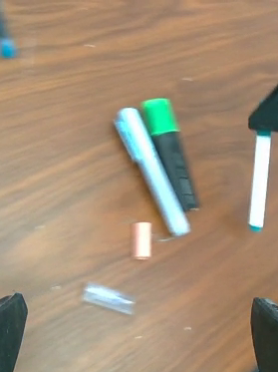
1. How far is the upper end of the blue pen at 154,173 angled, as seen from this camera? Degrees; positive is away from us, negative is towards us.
6
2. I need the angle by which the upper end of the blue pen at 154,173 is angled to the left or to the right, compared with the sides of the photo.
27° left.
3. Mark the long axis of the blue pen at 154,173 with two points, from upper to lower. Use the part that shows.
121,109 and 184,234
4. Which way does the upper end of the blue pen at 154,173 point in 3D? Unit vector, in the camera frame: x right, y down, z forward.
x=-0.45, y=-0.89, z=0.09
